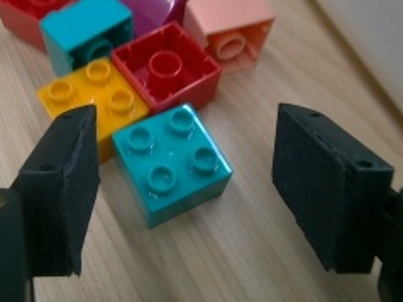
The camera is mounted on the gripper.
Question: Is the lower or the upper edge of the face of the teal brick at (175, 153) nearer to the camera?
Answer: lower

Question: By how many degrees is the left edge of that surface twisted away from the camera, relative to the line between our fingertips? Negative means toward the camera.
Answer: -1

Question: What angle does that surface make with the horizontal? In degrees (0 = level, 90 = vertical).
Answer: 3°

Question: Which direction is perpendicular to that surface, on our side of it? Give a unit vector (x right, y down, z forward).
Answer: [0.13, -0.40, -0.91]

